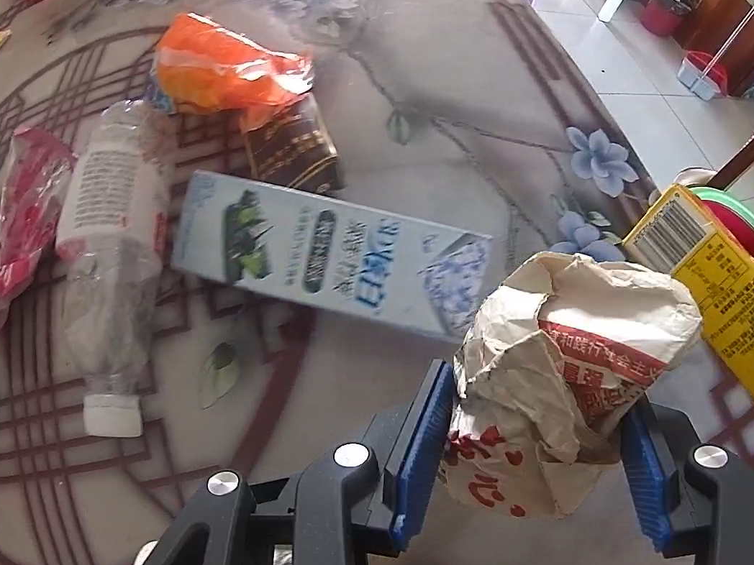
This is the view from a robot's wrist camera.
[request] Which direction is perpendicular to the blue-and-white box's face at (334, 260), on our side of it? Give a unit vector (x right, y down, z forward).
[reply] (-0.04, 0.02, -1.00)
